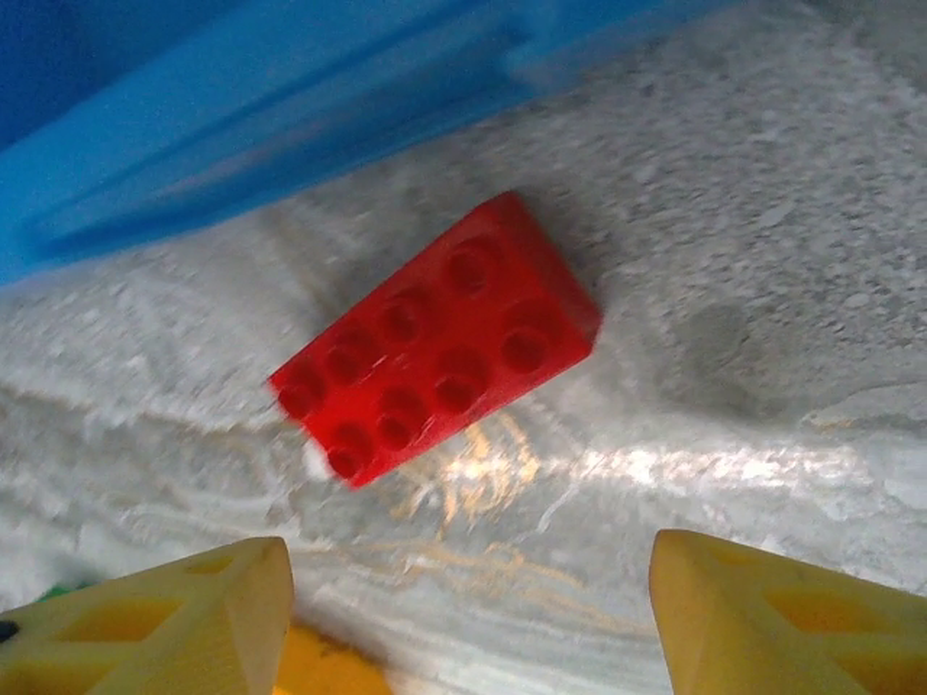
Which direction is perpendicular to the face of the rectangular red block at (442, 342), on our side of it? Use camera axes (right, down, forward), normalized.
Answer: [-0.33, 0.29, -0.90]
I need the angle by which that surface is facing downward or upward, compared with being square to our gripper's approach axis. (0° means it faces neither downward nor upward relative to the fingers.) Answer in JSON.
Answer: {"direction": "up", "degrees": 7}
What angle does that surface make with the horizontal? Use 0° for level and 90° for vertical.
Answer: 4°
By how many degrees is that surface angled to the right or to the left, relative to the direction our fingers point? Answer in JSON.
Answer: {"direction": "left", "degrees": 19}
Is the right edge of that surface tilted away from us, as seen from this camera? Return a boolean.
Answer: False
